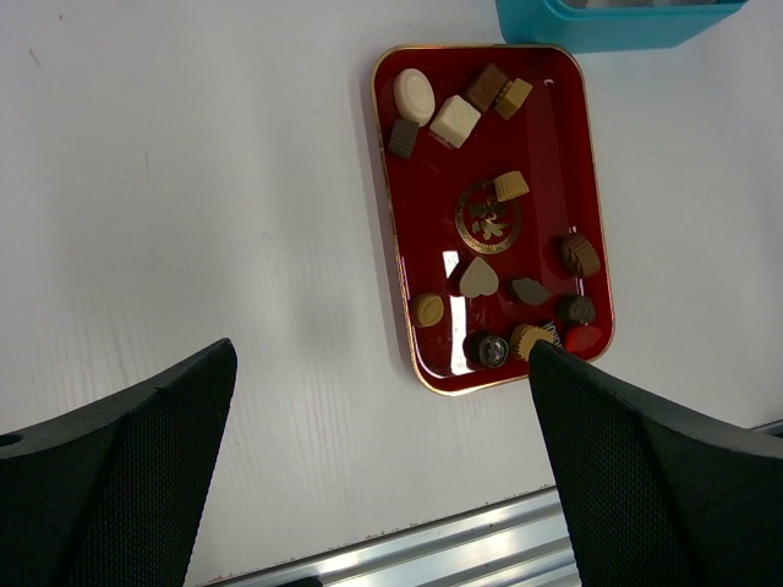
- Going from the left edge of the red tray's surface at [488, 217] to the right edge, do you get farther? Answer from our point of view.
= Yes.
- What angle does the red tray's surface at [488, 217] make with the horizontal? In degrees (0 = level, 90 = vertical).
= 1°.
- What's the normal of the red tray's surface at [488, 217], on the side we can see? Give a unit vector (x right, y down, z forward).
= (0.27, 0.00, -0.96)
